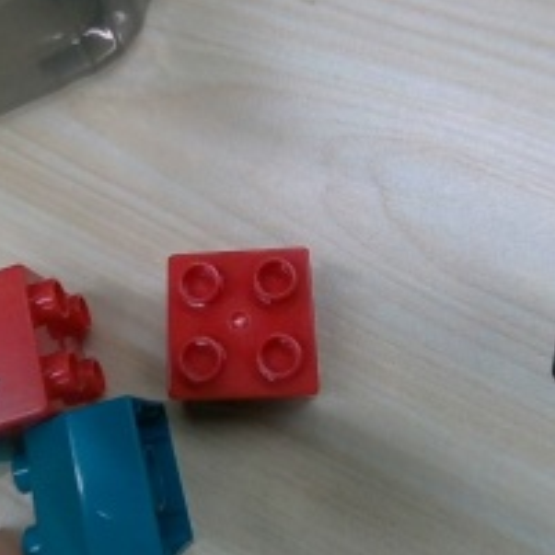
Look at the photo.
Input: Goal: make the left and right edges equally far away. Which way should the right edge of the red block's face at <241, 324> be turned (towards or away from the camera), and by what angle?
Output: 0 deg
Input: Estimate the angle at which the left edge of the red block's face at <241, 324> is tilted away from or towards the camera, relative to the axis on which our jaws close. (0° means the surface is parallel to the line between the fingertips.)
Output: 3 deg away from the camera
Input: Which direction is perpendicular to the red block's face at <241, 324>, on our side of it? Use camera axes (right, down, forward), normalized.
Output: x=0.06, y=-0.15, z=-0.99
